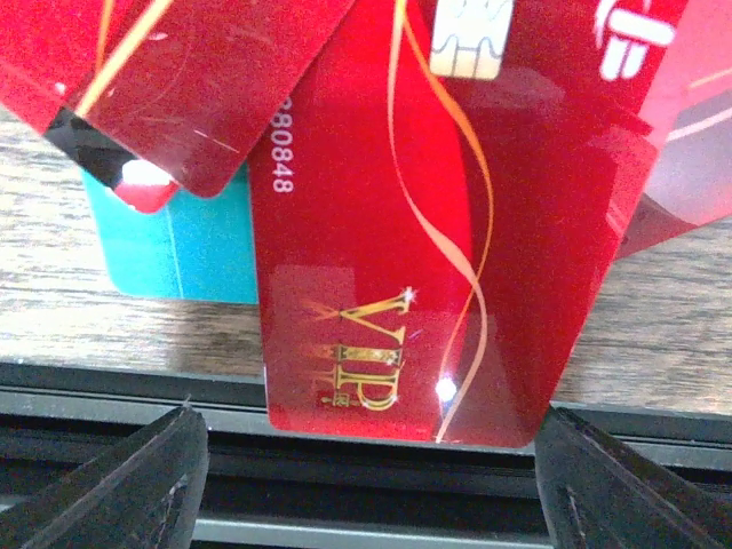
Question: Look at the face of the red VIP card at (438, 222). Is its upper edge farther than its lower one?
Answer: No

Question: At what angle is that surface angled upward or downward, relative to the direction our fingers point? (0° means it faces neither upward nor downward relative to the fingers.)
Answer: Downward by 7°

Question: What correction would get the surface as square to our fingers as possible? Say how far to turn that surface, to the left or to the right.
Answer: Turn it to the right by 1°

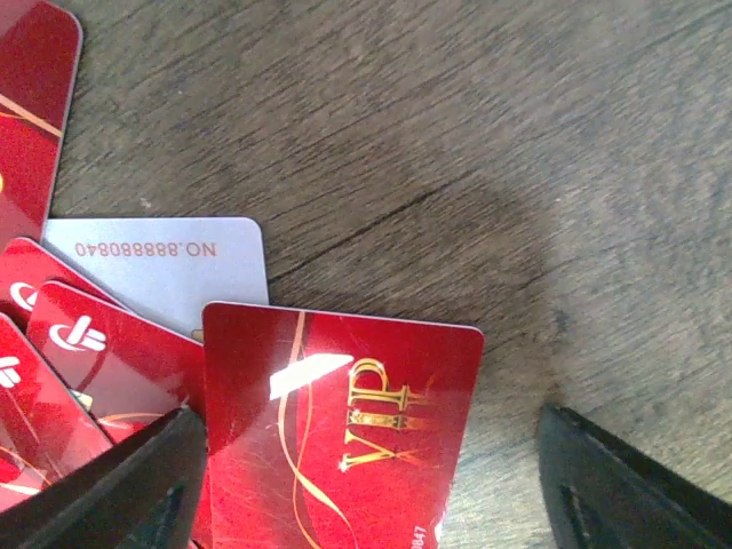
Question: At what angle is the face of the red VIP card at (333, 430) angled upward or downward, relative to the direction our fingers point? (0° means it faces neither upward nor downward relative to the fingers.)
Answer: Upward by 3°

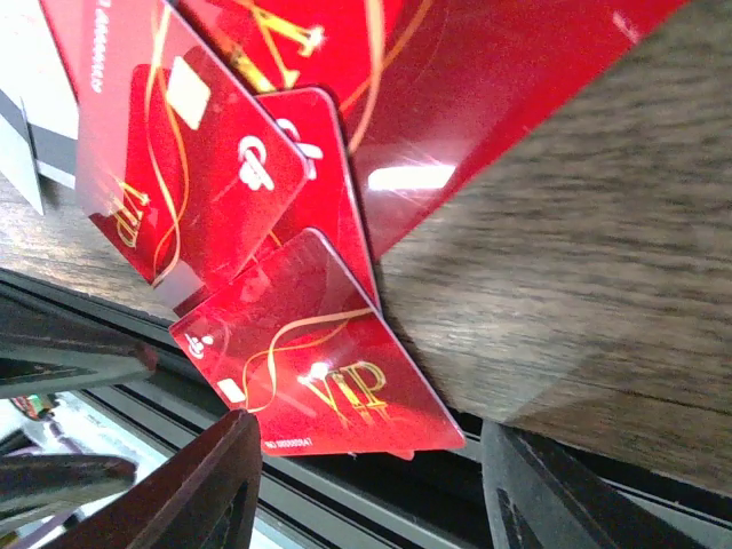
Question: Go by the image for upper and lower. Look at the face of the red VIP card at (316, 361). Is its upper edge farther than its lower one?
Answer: No

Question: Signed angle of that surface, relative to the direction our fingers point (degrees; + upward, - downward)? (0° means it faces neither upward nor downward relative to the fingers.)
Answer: -10

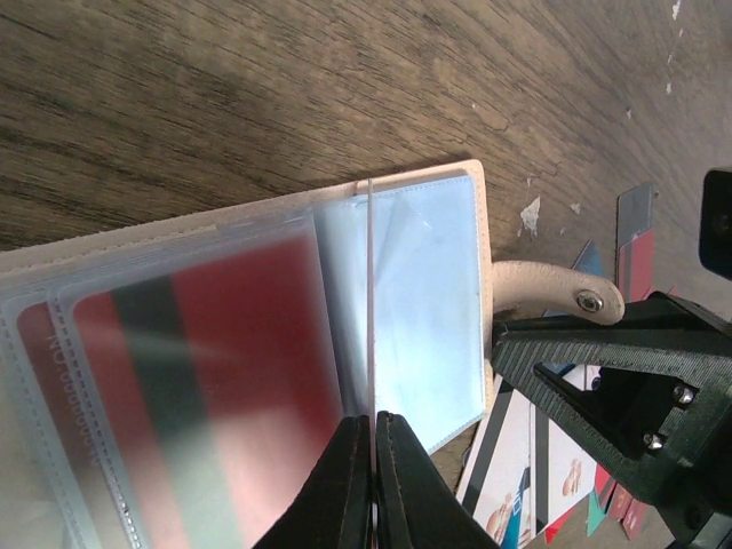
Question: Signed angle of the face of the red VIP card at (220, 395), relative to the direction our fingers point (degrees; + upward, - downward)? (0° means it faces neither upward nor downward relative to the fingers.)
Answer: 14

